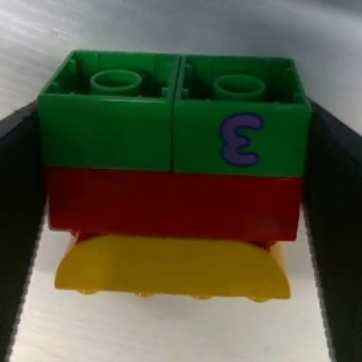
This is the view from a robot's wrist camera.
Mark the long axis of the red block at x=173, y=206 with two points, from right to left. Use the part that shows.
x=301, y=210 and x=43, y=200
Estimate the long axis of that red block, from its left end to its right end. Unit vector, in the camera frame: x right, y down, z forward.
[1.00, 0.04, -0.02]
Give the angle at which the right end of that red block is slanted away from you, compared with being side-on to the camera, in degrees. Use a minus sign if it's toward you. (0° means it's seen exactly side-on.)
-2
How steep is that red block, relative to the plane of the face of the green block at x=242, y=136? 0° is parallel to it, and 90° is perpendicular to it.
1°
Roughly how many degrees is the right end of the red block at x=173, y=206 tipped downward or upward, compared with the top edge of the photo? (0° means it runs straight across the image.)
Down by 2°
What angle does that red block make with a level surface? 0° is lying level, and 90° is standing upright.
1°
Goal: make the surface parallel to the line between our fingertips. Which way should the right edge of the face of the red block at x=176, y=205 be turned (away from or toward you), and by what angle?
0°
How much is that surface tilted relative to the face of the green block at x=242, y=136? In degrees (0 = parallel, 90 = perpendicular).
2°
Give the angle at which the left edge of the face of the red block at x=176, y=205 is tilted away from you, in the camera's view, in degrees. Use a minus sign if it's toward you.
3
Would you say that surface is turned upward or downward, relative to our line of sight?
Down
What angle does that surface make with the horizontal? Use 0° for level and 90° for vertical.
2°
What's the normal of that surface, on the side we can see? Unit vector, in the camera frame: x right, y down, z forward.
[-0.04, 0.54, -0.84]
